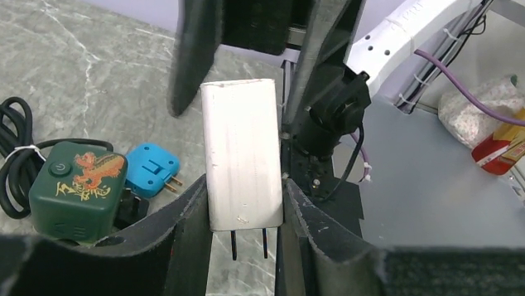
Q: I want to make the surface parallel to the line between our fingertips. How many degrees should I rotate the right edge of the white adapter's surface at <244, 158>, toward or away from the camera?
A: turn it 1° toward the camera
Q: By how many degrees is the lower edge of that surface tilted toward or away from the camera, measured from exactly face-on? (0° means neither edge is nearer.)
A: 5° away from the camera
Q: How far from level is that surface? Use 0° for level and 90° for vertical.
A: 52°
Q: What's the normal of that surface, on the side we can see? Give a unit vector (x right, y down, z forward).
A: [0.02, 0.05, -1.00]
